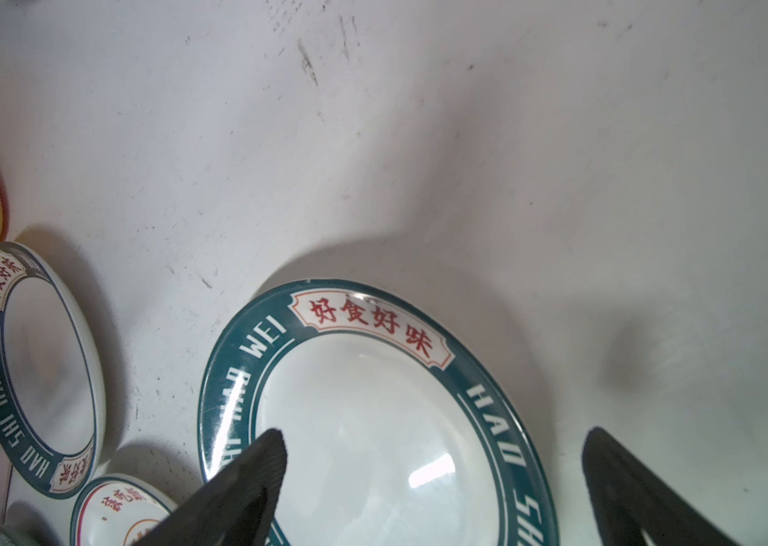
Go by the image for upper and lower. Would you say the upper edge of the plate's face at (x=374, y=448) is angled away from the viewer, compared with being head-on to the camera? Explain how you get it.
Normal (right, down, forward): [-0.47, 0.13, -0.87]
Result: Nope
